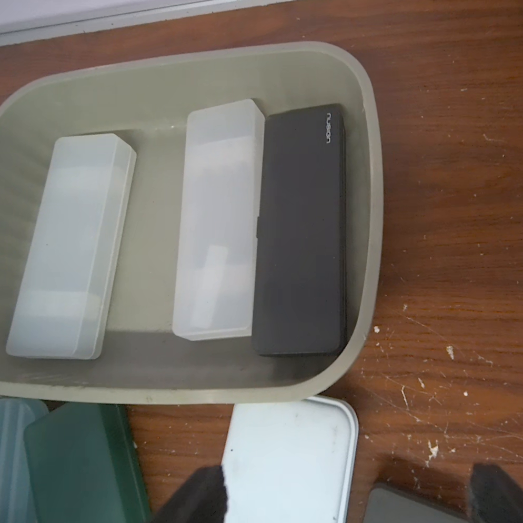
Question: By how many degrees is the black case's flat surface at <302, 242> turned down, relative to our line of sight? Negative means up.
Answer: -24

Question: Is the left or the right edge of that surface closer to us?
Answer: Right

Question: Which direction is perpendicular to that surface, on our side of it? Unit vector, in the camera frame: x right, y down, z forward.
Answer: [-0.38, -0.35, -0.86]

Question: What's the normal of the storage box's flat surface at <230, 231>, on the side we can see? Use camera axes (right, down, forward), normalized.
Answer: [-0.35, -0.34, -0.88]

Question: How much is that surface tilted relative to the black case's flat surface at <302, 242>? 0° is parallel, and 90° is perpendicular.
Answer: 2°

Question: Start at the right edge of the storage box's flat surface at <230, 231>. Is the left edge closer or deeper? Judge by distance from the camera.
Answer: Deeper

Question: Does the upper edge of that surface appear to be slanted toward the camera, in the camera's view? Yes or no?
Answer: No

